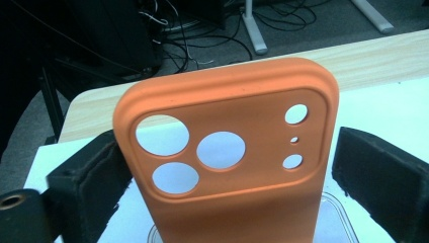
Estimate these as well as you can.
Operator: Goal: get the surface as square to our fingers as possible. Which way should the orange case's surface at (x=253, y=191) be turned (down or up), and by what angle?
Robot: turn it up by 13 degrees
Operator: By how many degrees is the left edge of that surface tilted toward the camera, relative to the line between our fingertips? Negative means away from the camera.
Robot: 4
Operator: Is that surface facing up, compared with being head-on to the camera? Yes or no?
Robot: no
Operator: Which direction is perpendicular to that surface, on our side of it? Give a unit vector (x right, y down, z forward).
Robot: (0.07, 0.50, -0.86)
